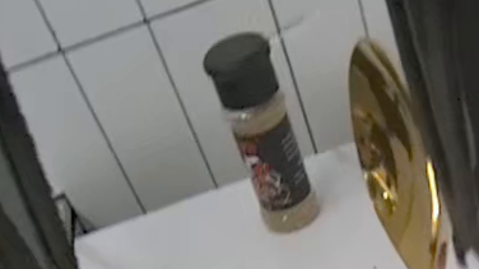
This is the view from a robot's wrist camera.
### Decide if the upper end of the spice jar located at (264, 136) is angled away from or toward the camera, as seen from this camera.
toward

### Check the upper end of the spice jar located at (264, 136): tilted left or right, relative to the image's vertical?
left

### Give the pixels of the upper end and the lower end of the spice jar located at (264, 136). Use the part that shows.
(228, 35) and (297, 229)

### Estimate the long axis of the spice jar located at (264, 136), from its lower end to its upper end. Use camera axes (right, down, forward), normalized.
x=-0.33, y=-0.85, z=-0.41

